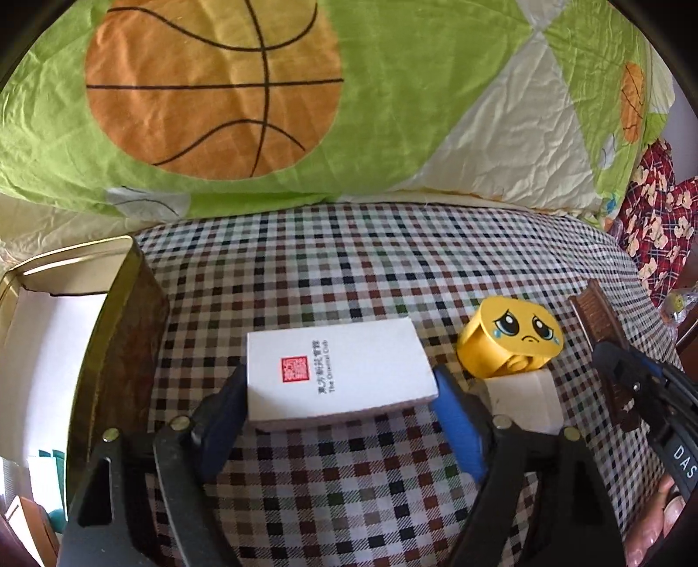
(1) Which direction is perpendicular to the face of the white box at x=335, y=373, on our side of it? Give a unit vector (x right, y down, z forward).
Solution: (0.07, -0.64, -0.76)
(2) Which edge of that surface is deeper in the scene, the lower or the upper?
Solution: the upper edge
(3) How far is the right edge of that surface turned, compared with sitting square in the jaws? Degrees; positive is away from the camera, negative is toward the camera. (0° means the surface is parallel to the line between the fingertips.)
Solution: 2
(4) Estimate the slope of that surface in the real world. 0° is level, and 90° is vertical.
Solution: 2 deg
